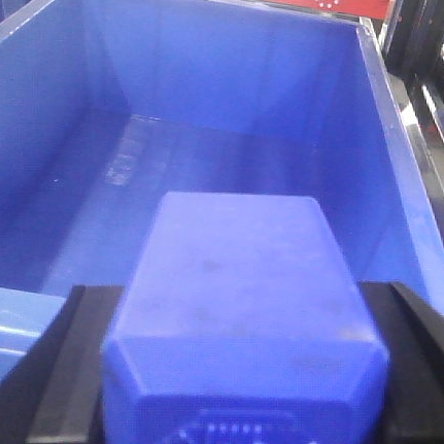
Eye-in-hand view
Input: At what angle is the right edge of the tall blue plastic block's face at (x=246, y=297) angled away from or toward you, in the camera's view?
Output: Away from me by 5 degrees.
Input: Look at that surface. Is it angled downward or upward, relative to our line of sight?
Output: Upward.
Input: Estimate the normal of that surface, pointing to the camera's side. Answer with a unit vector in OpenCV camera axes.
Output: x=0.03, y=-0.90, z=-0.44
